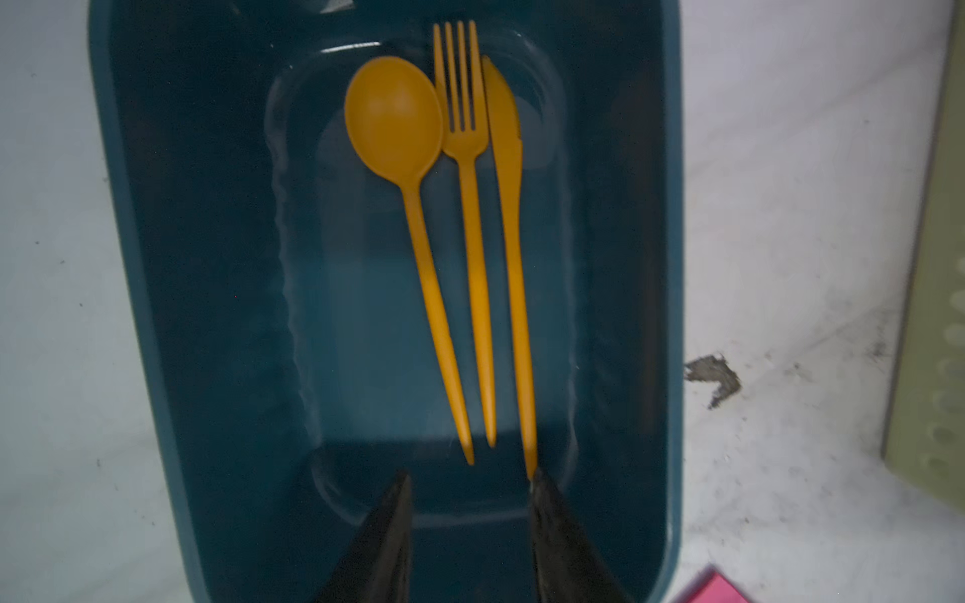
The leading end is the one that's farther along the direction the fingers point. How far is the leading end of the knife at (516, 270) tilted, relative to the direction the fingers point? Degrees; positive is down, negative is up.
-70

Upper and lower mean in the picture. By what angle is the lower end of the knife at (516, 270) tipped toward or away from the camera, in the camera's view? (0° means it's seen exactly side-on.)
Away by 4°.

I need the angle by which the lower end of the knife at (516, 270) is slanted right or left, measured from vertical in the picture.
Right by 4°.

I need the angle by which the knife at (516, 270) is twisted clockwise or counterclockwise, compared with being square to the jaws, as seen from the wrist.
Counterclockwise by 6°.

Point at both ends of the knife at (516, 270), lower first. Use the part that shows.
(531, 473) and (499, 53)

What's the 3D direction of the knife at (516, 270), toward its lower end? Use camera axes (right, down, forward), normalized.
(0.09, 0.99, 0.13)

